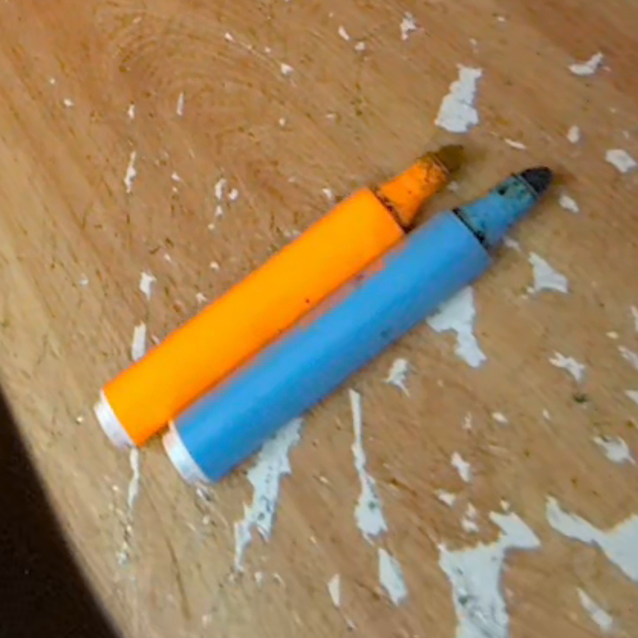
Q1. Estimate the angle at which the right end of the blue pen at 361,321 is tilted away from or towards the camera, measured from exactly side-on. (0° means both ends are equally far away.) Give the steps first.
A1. Ends: right 551,172; left 176,466
Axis, left to right (right, down, forward): [0.79, -0.61, -0.02]
Result: 0°.

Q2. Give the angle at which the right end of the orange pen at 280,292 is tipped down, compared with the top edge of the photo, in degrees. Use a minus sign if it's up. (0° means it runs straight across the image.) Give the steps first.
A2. Ends: right 458,152; left 104,430
Result: -38

